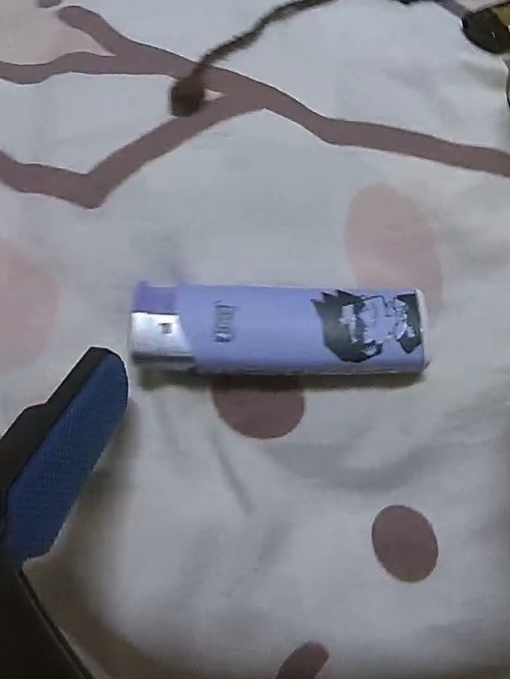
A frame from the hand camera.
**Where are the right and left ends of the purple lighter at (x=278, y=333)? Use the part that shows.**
(x=428, y=334) and (x=129, y=324)

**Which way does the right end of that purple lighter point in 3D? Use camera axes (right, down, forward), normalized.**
[1.00, 0.03, -0.03]

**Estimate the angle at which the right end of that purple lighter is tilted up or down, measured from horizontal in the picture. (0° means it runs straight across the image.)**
down by 2 degrees

